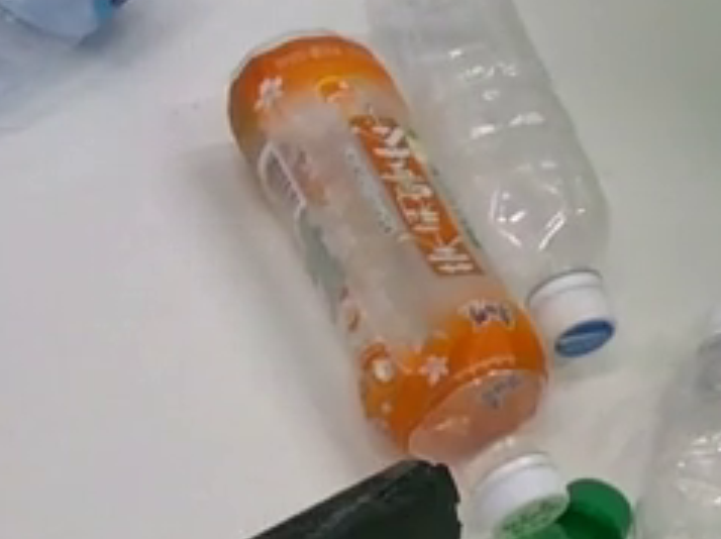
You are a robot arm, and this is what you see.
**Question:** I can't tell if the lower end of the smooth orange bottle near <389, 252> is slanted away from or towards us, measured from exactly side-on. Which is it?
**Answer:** towards

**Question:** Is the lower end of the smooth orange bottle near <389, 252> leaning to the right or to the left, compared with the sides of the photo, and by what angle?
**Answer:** 28 degrees right

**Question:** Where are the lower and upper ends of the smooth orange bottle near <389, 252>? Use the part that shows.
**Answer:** <494, 448> and <277, 40>

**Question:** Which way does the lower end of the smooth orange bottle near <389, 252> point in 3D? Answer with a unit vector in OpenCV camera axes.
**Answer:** x=0.37, y=0.78, z=-0.51

